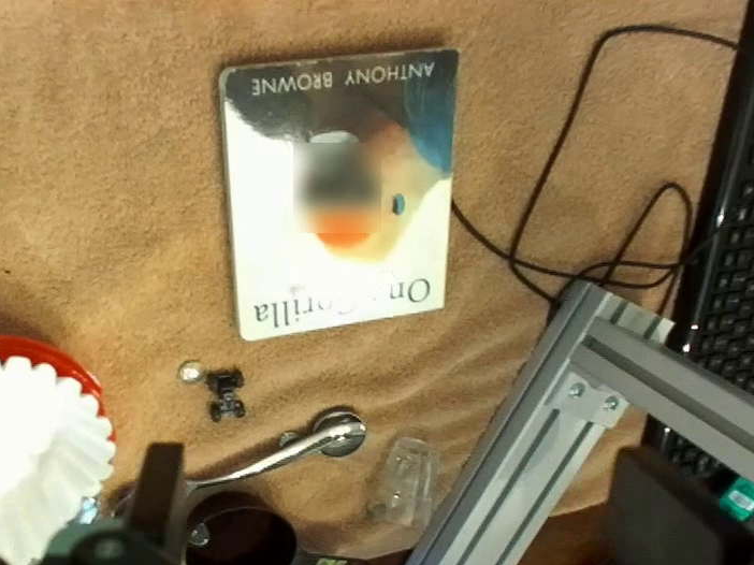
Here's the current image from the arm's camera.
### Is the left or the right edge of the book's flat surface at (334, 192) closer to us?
the left edge

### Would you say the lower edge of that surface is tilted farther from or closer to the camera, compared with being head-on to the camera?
farther from the camera

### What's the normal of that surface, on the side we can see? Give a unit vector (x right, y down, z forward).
[0.40, 0.34, -0.85]

